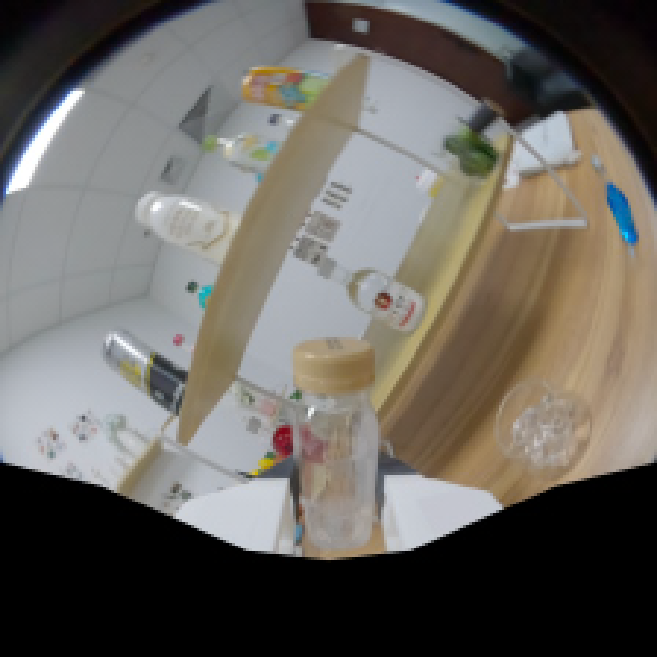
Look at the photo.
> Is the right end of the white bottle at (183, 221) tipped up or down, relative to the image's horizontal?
Down
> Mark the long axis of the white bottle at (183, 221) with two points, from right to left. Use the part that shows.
(230, 242) and (137, 203)
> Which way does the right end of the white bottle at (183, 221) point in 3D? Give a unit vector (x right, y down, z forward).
(0.89, 0.45, 0.02)
